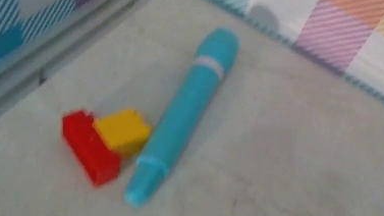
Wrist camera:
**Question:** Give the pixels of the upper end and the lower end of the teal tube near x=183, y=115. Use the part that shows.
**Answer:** x=230, y=30 and x=133, y=205

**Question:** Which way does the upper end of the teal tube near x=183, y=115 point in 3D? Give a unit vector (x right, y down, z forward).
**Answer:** (0.39, -0.73, 0.57)

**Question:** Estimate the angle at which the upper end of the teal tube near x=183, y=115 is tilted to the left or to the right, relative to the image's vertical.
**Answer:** right by 29°

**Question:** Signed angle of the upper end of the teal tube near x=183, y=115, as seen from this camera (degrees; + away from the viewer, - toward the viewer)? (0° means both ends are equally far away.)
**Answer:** 35

